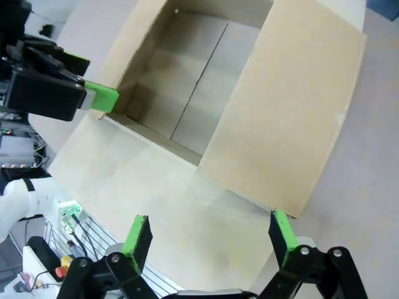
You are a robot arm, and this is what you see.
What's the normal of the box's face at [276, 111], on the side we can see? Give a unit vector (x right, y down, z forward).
x=-0.08, y=0.08, z=-0.99
